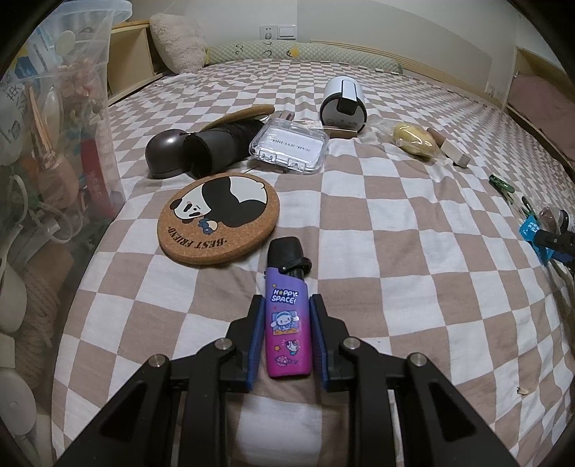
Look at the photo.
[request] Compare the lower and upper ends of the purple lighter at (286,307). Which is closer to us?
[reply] Lower.
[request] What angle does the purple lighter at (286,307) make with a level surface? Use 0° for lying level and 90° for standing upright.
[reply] 0°.
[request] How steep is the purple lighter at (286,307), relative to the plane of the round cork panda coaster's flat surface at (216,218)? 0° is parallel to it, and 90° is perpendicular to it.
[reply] 3°.
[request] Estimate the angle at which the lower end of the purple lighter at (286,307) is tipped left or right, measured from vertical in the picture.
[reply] 0°.
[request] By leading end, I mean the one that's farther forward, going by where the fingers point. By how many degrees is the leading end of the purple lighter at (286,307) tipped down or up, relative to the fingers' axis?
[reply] Up by 37°.
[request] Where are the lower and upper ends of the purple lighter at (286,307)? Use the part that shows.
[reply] (287,376) and (286,237)
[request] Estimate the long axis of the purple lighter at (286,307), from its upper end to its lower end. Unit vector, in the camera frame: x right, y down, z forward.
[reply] [0.01, 0.76, -0.65]
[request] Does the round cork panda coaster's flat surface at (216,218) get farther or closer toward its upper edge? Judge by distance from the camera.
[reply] Farther.
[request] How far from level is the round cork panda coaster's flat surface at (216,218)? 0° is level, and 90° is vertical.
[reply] 3°.
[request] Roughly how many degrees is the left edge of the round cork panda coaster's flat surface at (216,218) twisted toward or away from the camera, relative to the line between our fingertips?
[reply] Away by 4°.
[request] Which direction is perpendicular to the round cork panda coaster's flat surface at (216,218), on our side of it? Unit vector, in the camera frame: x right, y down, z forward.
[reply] [-0.04, -0.69, -0.73]
